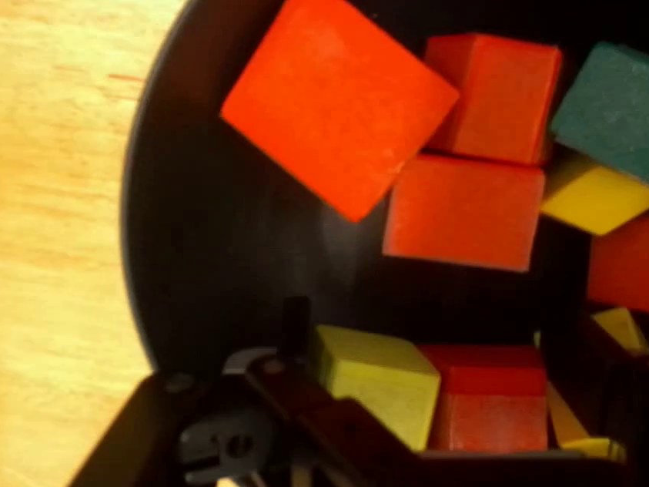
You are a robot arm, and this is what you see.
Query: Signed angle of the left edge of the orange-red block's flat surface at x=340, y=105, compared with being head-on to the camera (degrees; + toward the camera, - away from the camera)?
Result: -3
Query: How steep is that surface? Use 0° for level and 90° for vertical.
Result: 3°
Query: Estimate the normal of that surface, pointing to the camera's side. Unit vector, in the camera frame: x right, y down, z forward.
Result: (-0.09, 0.19, -0.98)
